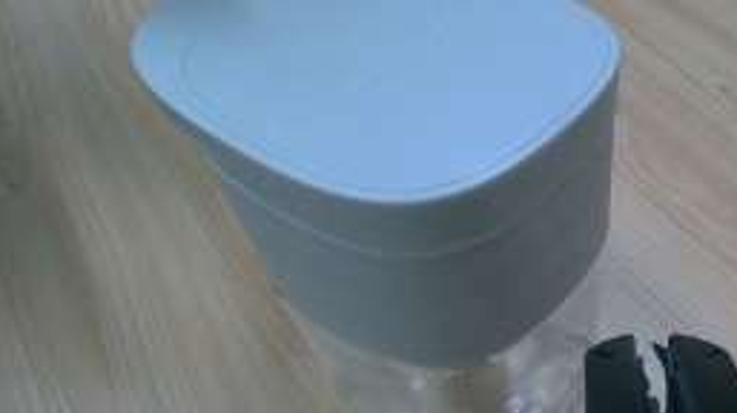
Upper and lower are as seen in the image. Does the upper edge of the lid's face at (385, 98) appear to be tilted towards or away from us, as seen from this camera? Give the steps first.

Normal (right, down, forward): [-0.21, -0.70, -0.68]
Result: Away.

